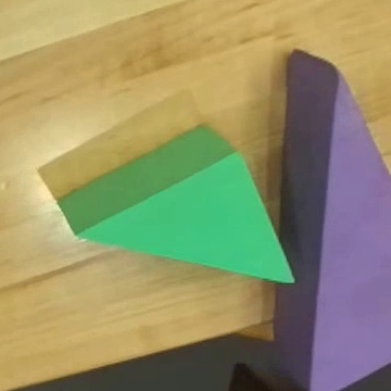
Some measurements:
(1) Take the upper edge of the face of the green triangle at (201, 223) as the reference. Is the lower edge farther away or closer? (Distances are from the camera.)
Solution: Farther away.
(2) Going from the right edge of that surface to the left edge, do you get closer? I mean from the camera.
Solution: Yep.
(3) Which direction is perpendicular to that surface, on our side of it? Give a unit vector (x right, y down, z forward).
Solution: [0.34, 0.36, -0.87]
